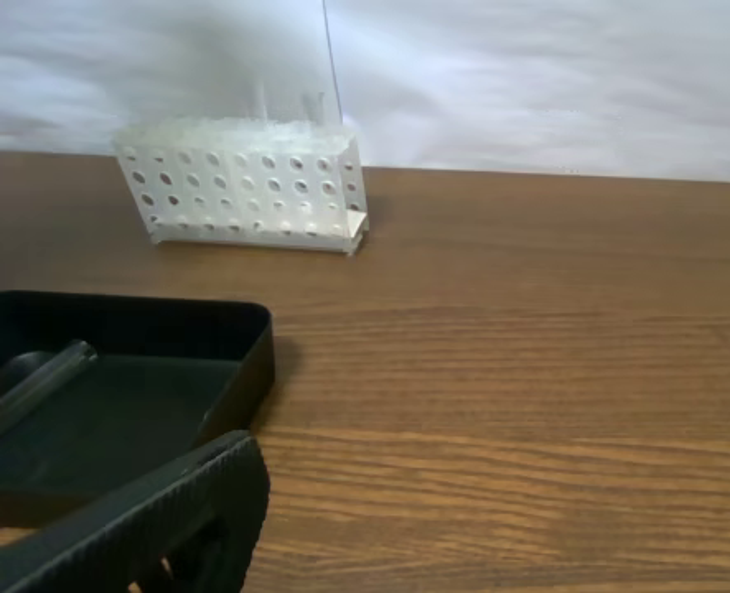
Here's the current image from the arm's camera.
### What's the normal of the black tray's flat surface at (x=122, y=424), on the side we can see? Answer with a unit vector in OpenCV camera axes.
[-0.14, -0.81, -0.58]

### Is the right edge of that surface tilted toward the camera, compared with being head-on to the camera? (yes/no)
Yes

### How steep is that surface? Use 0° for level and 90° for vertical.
1°

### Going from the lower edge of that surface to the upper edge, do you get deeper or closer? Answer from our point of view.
Deeper

